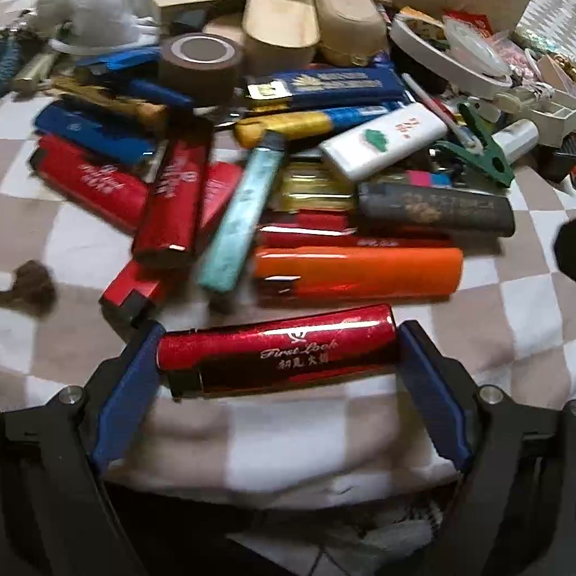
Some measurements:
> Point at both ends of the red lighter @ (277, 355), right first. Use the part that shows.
(395, 329) and (158, 370)
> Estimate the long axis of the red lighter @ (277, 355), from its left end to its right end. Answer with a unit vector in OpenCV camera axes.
x=0.98, y=-0.17, z=0.08
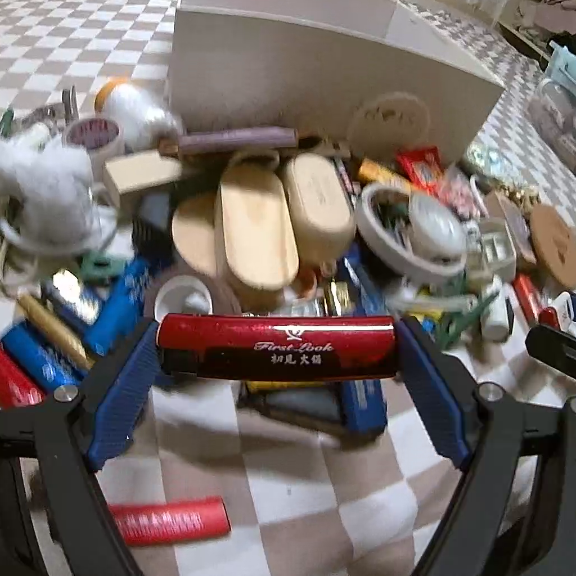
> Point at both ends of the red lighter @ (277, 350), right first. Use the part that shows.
(397, 346) and (156, 344)
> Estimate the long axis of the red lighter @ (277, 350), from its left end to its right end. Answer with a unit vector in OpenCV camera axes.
x=1.00, y=0.00, z=-0.01
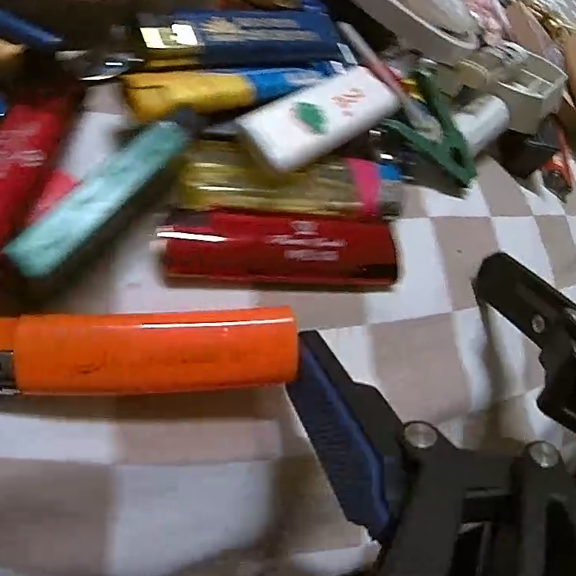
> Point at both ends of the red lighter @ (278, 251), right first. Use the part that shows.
(398, 262) and (156, 238)
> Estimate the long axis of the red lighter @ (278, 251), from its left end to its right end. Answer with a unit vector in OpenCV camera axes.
x=0.91, y=0.07, z=0.41
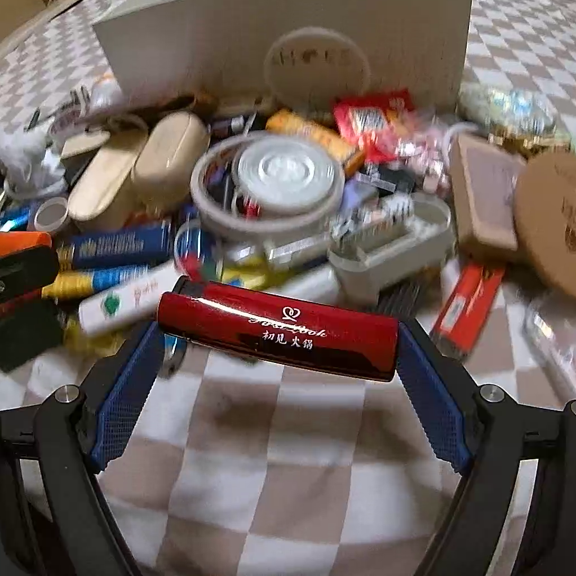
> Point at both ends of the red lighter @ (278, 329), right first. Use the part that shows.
(398, 352) and (160, 299)
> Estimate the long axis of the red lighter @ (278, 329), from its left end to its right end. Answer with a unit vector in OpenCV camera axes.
x=0.97, y=0.21, z=-0.09
